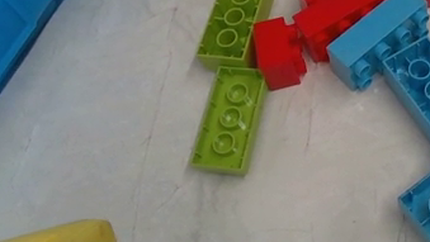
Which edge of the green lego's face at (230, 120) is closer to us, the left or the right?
right

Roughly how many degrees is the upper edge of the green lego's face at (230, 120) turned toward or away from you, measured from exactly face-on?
22° away

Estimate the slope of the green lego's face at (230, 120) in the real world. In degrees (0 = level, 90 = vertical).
3°

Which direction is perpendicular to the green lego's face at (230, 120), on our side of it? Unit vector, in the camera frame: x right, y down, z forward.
(-0.30, -0.36, -0.88)

